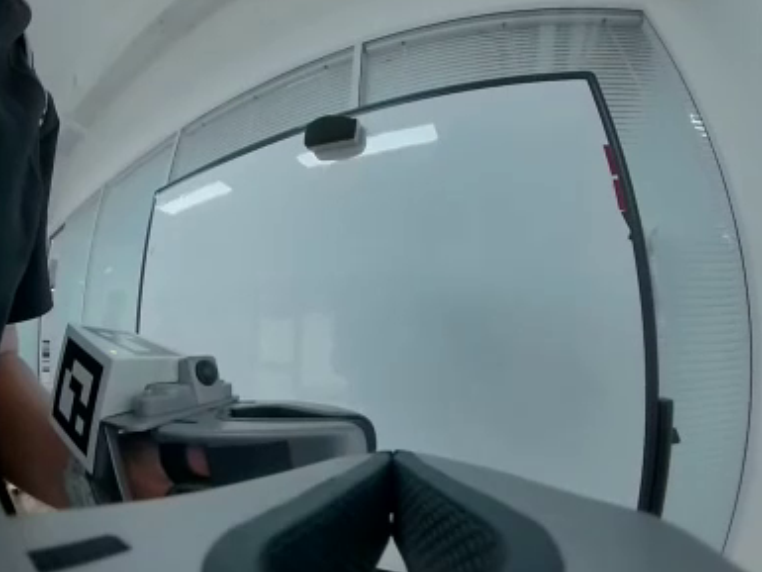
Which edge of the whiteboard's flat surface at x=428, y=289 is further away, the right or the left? The left edge.
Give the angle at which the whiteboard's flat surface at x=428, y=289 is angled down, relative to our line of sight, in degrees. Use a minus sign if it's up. -9
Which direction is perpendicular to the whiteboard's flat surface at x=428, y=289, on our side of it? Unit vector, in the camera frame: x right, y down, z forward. [-0.36, -0.17, -0.92]
